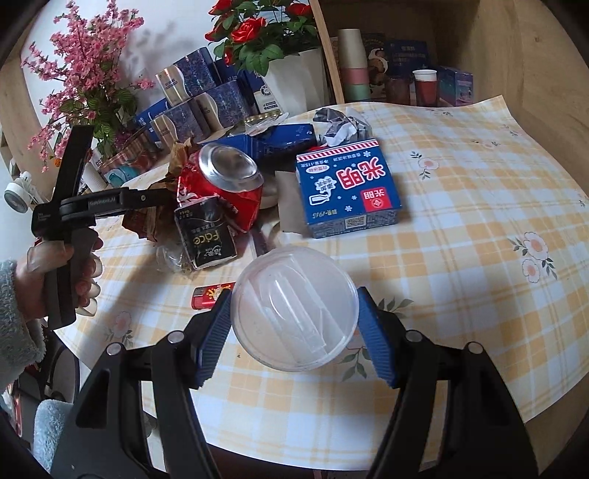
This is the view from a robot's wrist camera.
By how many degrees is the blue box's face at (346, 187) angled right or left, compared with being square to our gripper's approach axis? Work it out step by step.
Normal (right, down, forward): [-0.23, -0.34, -0.91]
Fingers: [0.00, -0.27, 0.96]
Result: 17° left
